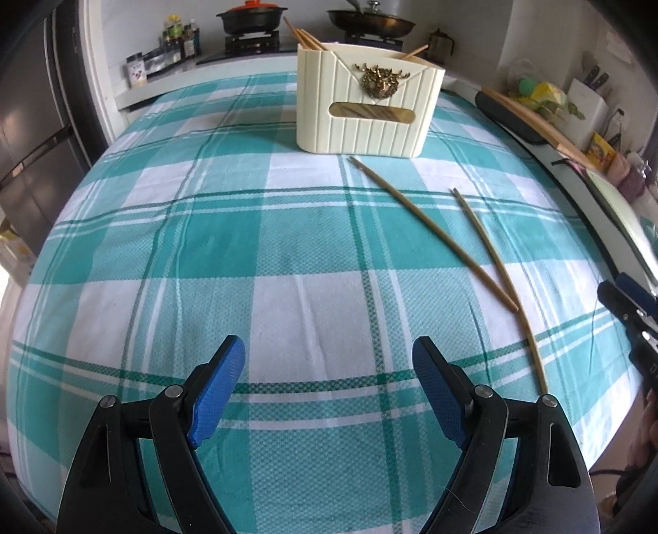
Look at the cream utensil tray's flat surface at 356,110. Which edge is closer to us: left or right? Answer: left
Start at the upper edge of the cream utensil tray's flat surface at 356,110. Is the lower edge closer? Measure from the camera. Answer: no
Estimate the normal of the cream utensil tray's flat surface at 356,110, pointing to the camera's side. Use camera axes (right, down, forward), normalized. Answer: [0.09, 0.83, -0.55]
